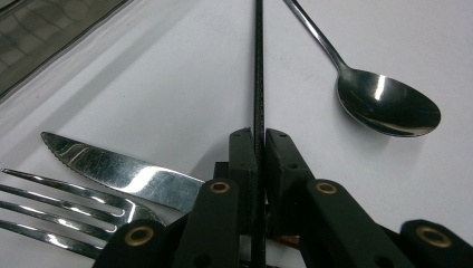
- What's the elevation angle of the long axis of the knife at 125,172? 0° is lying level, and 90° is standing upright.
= 1 degree
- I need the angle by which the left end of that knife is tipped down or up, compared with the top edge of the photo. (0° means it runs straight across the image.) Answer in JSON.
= {"direction": "up", "degrees": 20}
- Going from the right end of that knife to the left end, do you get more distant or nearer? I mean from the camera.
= more distant
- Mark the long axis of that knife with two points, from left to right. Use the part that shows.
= 37,140 and 197,199
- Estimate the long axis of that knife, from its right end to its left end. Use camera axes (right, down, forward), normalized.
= [-0.95, -0.31, 0.08]
